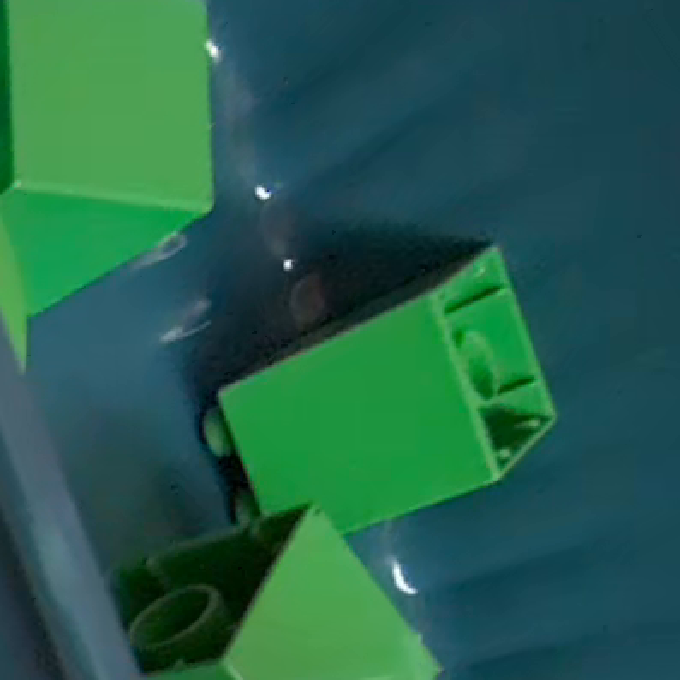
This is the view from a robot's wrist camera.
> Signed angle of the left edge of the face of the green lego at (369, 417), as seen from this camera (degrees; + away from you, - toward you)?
6
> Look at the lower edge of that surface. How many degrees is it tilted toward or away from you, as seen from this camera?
away by 15 deg
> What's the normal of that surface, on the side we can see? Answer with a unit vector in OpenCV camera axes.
[-0.11, 0.22, -0.97]
